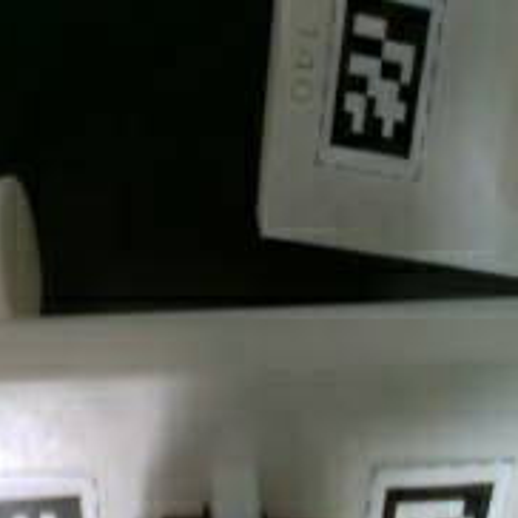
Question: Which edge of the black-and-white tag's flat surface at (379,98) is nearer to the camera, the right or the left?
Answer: the left edge

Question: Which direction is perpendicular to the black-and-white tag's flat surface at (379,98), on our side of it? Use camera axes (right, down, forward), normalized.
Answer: x=0.12, y=0.29, z=-0.95

